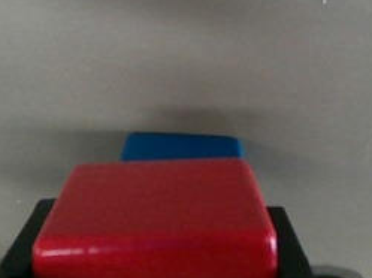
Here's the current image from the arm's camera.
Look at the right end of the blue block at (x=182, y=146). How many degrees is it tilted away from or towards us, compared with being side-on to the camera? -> 7 degrees away from us
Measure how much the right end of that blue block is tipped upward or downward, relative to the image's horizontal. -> 0 degrees
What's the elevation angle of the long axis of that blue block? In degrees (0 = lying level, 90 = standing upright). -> 8 degrees
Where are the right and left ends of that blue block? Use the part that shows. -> (x=242, y=146) and (x=122, y=146)
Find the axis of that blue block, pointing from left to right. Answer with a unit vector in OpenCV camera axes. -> x=0.99, y=0.00, z=0.13
